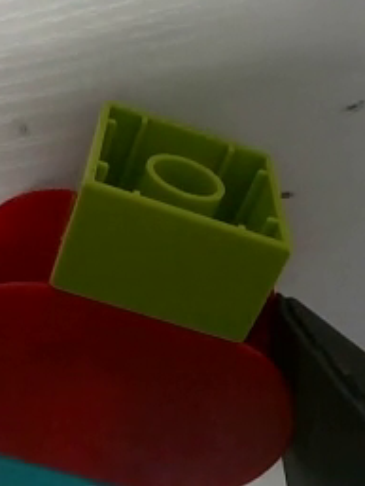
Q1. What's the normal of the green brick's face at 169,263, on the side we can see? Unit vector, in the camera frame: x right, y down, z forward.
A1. (0.00, 0.52, -0.85)

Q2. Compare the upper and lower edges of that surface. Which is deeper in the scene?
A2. The lower edge

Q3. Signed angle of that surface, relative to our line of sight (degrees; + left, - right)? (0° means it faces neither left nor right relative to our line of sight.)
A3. 1

